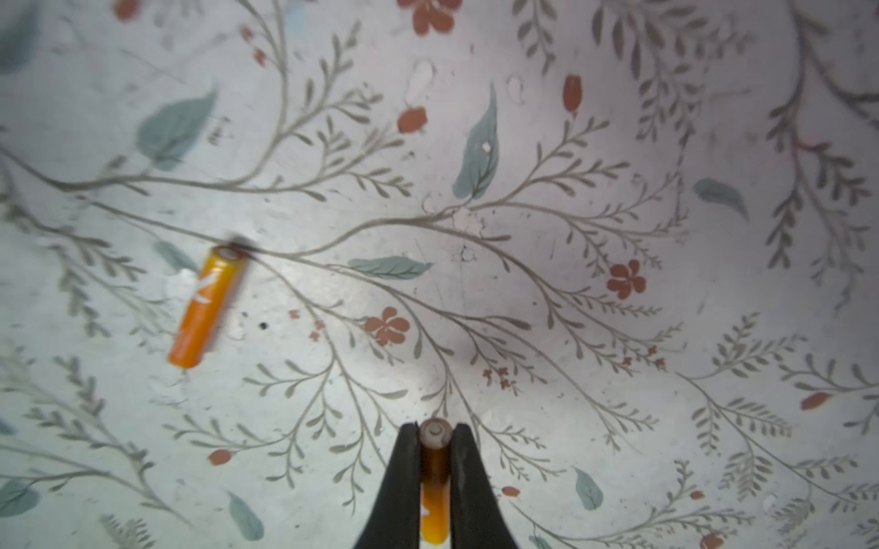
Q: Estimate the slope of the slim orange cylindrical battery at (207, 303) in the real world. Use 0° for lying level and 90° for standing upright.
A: 1 degree
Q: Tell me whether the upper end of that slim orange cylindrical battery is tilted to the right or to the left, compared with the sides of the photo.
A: right
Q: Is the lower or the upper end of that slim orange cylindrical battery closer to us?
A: upper
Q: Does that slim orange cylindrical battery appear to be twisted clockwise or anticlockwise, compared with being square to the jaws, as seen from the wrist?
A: clockwise
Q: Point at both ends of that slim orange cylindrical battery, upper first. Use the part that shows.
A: (231, 245) and (180, 367)
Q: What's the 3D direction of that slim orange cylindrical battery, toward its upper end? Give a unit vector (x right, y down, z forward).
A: x=0.52, y=-0.82, z=-0.23
